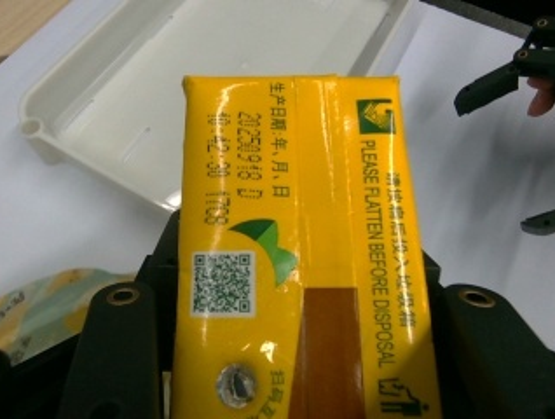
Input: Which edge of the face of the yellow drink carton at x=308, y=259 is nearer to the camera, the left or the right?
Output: left
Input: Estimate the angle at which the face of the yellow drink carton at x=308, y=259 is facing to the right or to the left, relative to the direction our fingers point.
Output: right by 1°
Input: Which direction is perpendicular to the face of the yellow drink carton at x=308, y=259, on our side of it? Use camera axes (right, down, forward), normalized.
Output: x=0.10, y=-0.25, z=-0.96
